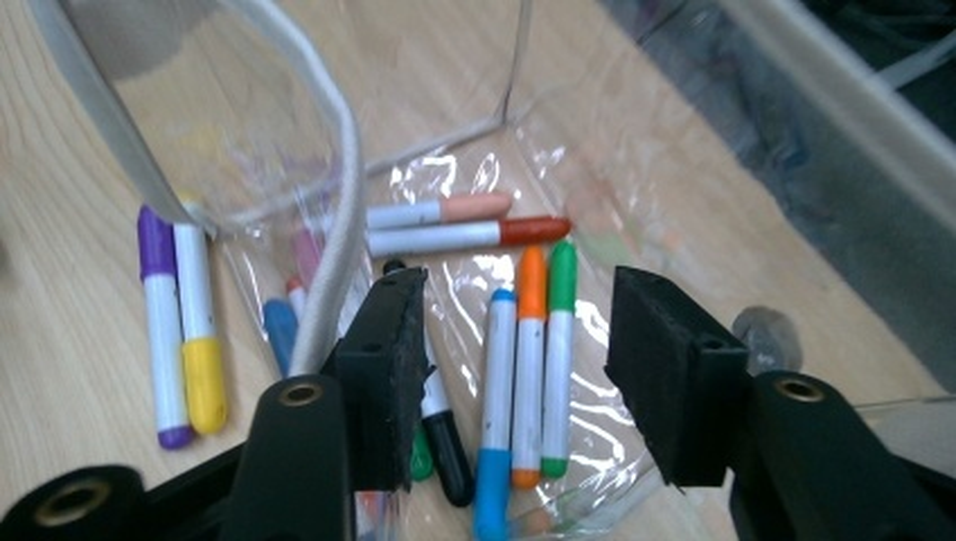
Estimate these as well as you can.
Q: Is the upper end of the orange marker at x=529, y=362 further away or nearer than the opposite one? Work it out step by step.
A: Ends: upper x=534, y=246; lower x=523, y=488
Axis, lower to upper (right, down, forward): [0.08, -0.93, 0.37]
Result: further away
